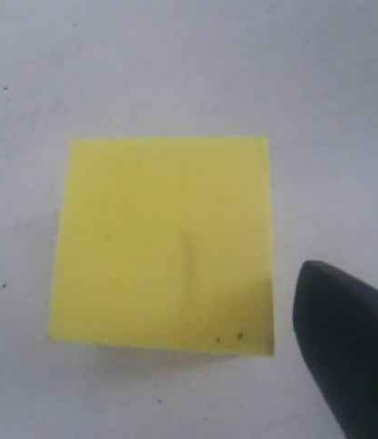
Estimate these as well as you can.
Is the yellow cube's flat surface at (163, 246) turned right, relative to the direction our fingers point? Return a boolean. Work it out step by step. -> Normal (right, down, forward): [-0.03, -0.29, -0.96]
Fingers: [-0.16, -0.39, 0.91]
Result: False
